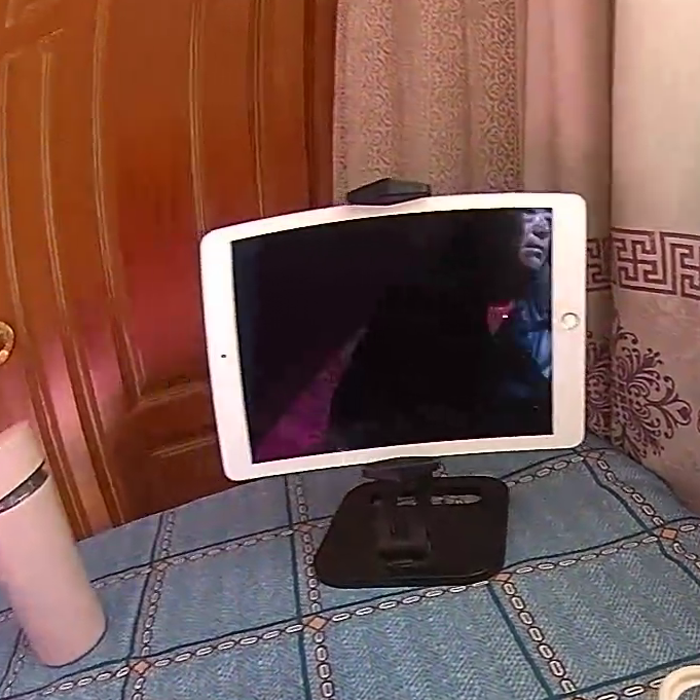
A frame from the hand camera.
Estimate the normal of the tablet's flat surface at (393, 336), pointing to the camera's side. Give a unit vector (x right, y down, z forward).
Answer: [-0.15, 0.08, -0.98]
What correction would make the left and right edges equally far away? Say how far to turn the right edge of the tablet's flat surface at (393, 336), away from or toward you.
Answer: Turn it 5° away from me
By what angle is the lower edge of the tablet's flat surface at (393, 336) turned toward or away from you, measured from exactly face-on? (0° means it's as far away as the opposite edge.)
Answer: 3° away from me
